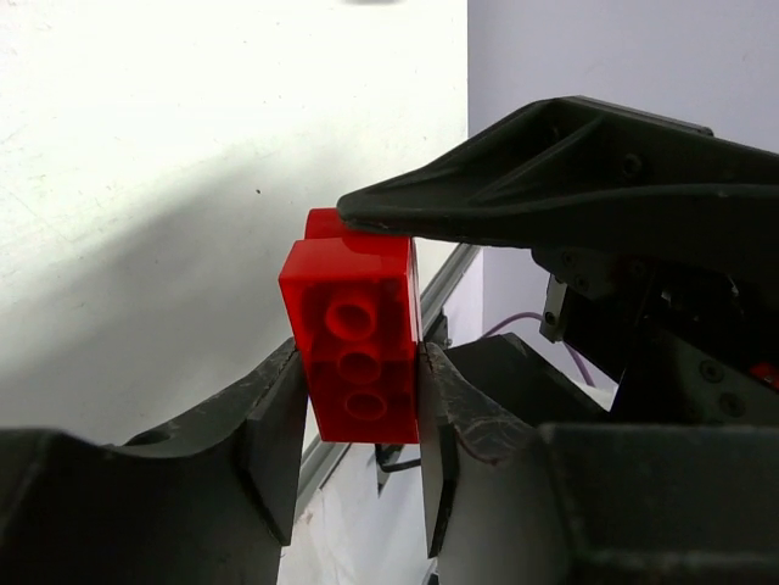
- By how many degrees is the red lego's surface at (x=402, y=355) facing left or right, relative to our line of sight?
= 2° left
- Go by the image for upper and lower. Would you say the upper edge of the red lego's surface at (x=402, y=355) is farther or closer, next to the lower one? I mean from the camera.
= Closer
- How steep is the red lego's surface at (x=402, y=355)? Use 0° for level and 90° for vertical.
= 68°
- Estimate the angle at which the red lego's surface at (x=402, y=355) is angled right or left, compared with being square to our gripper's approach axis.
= 3° left
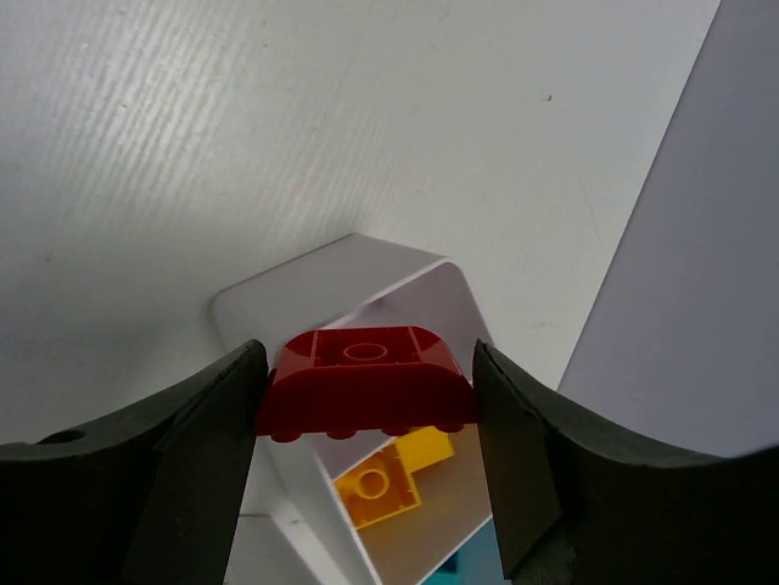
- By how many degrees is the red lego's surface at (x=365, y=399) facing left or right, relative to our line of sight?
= 5° right
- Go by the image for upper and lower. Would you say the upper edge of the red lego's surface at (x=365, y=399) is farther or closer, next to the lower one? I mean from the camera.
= Closer
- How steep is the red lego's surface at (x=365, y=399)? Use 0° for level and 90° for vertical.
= 31°
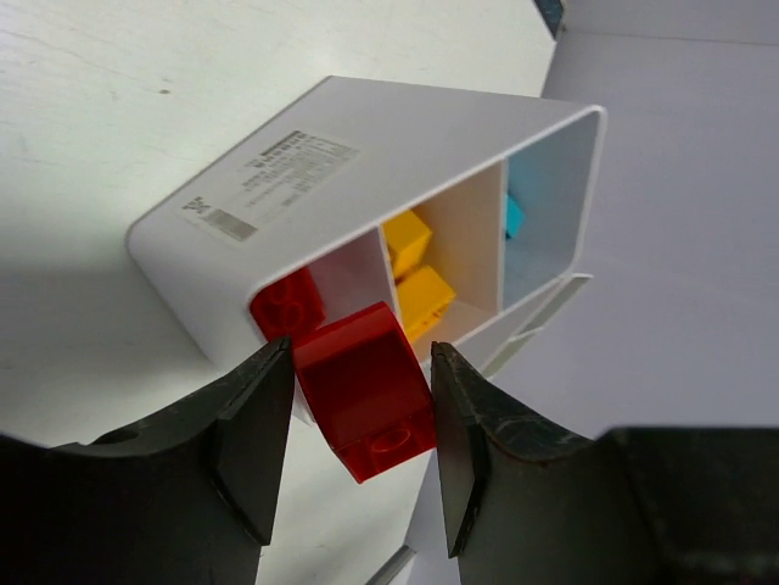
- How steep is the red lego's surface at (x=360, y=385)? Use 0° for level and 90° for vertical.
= 60°
